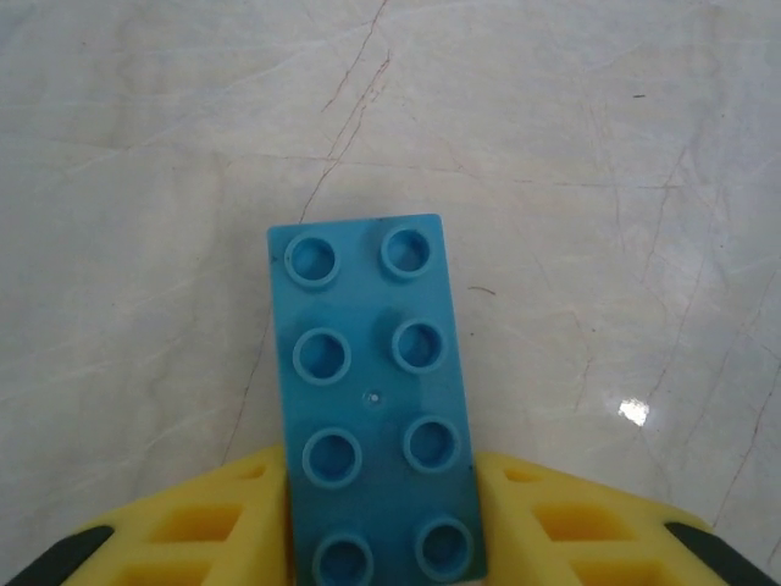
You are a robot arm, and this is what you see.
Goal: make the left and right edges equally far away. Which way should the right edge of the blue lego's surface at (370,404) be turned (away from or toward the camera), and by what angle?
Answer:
turn it toward the camera by 5°
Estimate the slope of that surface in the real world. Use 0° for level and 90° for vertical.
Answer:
1°
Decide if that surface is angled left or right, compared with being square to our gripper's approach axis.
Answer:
right
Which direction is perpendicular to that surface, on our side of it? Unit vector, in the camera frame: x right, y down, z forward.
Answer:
x=0.13, y=-0.16, z=-0.98
